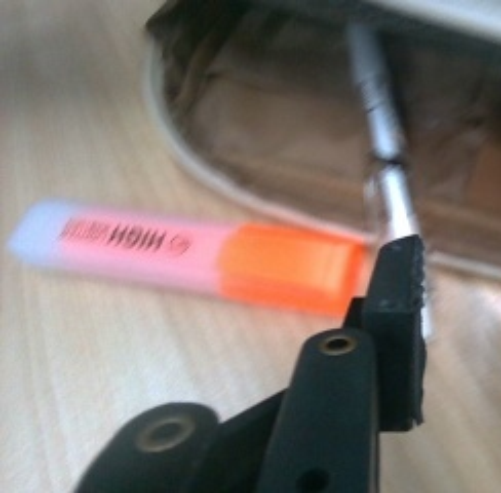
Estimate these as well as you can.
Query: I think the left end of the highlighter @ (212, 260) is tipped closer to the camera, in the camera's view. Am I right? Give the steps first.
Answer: Ends: left (12, 230); right (360, 281)
Axis, right to left (right, down, forward): [-0.85, -0.13, 0.51]
Result: No
